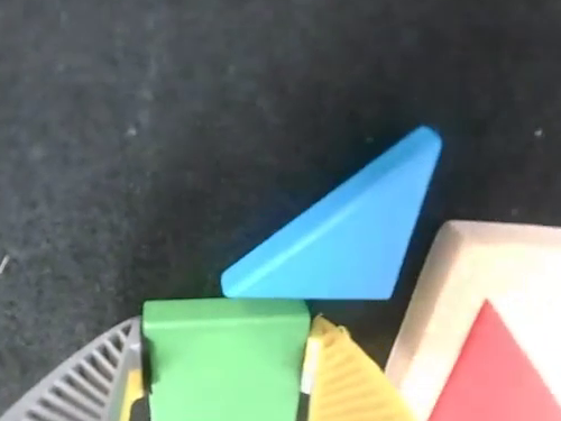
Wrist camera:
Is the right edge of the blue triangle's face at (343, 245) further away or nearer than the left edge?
Further away
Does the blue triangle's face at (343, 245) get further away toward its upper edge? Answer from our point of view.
No
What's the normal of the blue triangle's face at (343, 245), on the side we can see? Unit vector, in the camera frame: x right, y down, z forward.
[0.12, 0.47, -0.87]
